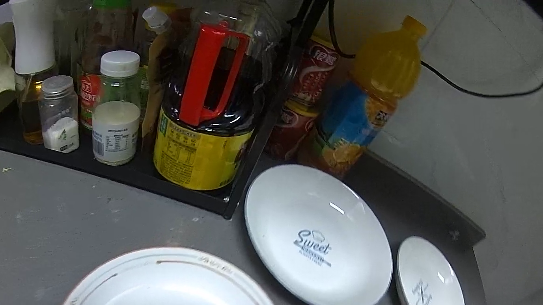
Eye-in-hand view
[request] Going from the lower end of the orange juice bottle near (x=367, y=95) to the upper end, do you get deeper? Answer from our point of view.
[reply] No
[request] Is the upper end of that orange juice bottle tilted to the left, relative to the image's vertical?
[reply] No
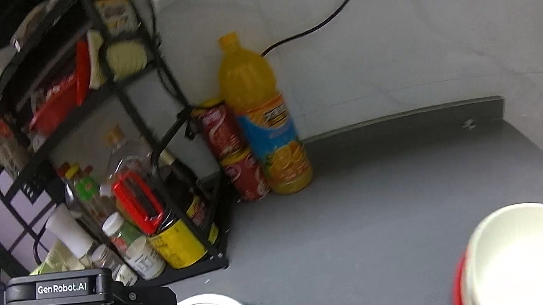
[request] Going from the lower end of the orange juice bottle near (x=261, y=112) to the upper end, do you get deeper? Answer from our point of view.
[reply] No
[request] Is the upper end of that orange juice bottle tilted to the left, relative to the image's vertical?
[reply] Yes
